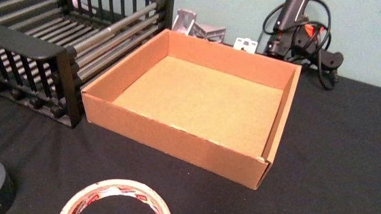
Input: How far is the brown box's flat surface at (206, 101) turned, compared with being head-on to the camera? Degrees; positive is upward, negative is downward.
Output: 56
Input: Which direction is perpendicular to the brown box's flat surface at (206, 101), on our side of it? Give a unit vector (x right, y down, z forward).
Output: (0.12, -0.81, -0.58)
